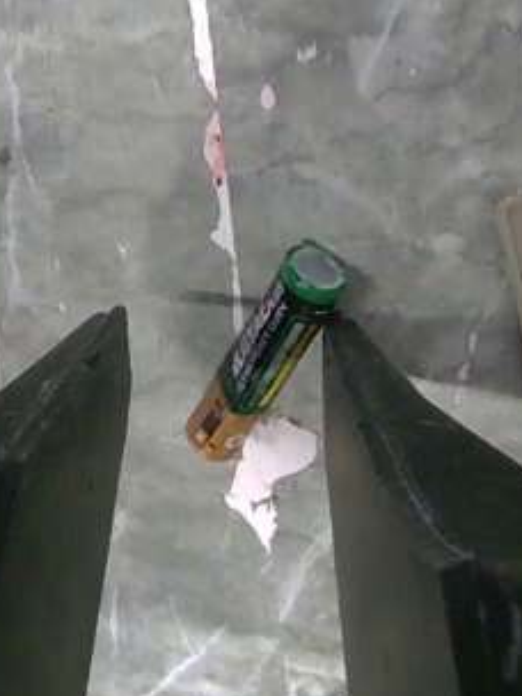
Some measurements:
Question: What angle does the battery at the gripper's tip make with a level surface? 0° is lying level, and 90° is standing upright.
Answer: 10°

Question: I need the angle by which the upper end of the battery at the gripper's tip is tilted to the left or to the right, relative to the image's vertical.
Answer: right by 33°

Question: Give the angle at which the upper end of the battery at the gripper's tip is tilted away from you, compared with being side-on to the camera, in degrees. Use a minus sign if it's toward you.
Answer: -35

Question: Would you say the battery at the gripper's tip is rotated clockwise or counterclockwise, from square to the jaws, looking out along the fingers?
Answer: CW

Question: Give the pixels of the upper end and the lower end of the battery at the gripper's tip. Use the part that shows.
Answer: <332, 252> and <200, 454>

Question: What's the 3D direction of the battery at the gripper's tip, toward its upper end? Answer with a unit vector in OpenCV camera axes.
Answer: [0.45, -0.69, -0.57]

